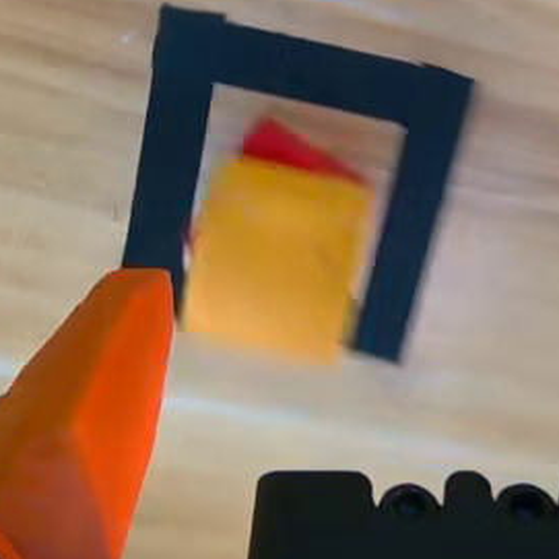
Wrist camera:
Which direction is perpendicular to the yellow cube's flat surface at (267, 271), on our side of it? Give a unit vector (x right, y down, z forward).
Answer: [-0.08, 0.25, -0.97]
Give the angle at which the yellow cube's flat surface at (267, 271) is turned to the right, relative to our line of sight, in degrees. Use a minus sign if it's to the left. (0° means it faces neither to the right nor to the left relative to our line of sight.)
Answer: -5
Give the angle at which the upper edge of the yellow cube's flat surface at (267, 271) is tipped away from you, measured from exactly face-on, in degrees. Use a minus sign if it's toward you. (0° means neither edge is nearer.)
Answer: -14
